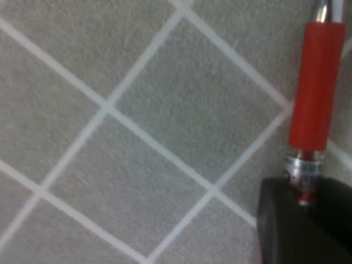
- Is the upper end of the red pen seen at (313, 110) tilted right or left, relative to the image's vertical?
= right
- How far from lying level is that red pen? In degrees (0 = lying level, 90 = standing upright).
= 7 deg
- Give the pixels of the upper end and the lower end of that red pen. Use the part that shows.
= (331, 0) and (297, 211)
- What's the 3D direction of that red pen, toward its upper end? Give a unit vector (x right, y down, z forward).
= x=0.09, y=-0.98, z=-0.15
